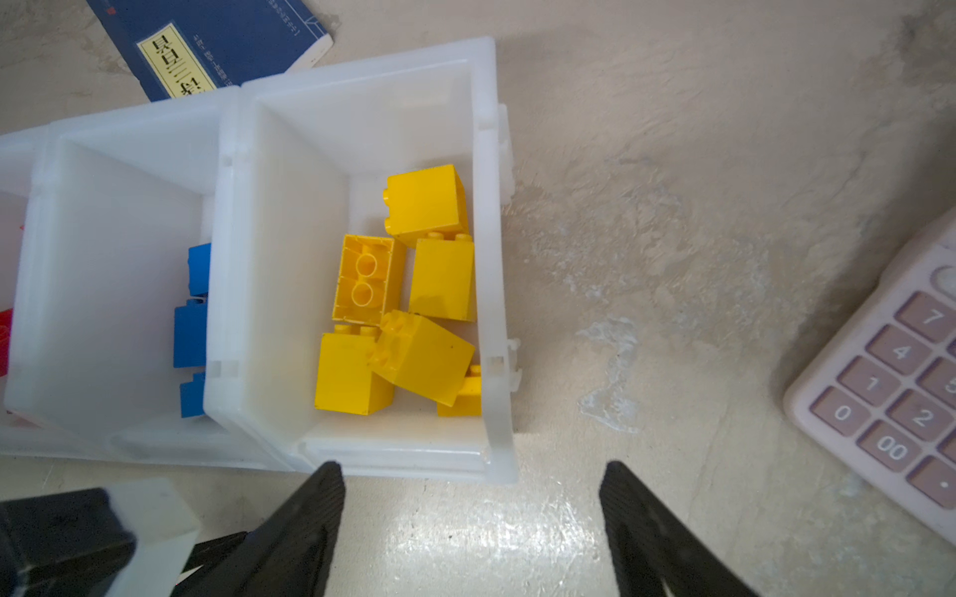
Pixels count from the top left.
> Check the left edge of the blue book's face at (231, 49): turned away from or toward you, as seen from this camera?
away
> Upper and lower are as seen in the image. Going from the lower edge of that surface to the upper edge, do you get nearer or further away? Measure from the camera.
further away
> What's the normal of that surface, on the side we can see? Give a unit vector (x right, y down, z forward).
x=-0.12, y=-0.14, z=-0.98
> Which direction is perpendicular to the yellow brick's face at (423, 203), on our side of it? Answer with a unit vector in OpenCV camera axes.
x=-0.17, y=-0.09, z=-0.98
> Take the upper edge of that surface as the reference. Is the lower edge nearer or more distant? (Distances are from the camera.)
nearer
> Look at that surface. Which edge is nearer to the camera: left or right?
the right edge
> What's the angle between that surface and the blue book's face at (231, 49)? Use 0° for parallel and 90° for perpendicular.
4 degrees
